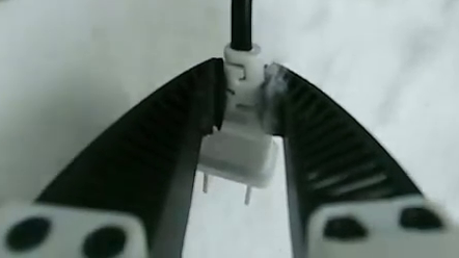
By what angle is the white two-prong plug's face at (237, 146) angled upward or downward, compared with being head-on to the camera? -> 30° down
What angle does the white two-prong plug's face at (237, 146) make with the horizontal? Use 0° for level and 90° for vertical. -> 40°
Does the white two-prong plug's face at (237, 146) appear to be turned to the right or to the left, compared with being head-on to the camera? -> left
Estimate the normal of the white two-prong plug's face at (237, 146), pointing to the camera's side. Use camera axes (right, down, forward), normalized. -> (-0.19, 0.47, -0.86)
